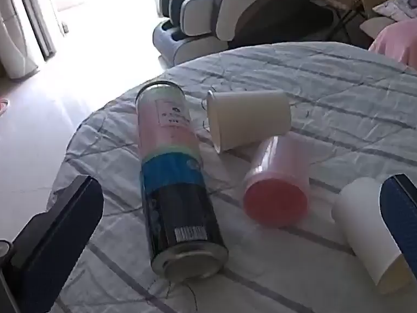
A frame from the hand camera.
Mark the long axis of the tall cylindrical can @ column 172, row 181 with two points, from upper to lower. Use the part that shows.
column 157, row 81 and column 193, row 279
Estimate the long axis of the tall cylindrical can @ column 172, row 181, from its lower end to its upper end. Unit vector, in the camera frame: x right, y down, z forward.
[-0.20, -0.69, 0.69]
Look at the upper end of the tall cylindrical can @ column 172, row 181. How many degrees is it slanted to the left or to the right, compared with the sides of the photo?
Left by 10 degrees
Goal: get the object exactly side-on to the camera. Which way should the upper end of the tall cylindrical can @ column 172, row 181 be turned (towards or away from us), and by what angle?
Turn it towards us by 46 degrees
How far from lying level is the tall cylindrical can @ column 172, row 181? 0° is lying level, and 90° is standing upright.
2 degrees
